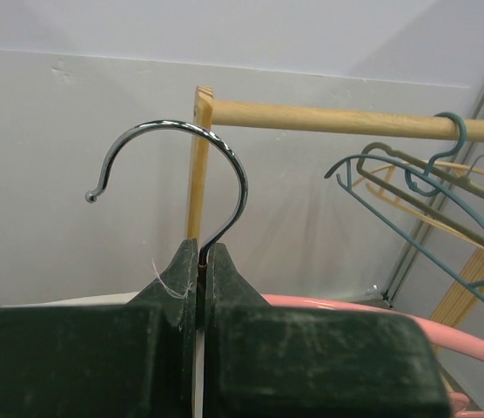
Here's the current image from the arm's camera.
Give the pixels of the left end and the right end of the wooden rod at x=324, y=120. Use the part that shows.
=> x=212, y=111 and x=459, y=131
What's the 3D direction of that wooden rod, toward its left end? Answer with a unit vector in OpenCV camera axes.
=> [-0.97, -0.04, -0.23]
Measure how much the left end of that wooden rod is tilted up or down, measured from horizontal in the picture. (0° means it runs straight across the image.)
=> 5 deg up
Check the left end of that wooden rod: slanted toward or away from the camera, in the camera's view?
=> toward
